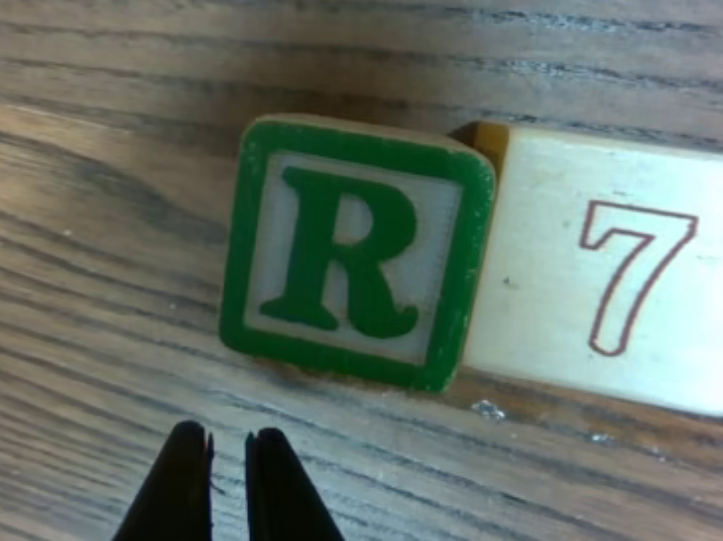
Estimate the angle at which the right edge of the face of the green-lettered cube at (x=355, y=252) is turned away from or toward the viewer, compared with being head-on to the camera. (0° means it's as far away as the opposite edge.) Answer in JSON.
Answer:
{"direction": "toward", "degrees": 3}
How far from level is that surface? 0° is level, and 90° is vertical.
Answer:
0 deg
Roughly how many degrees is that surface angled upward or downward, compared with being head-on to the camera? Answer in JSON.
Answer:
{"direction": "down", "degrees": 12}
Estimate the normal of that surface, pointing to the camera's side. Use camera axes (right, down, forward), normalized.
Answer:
[-0.03, 0.23, -0.97]
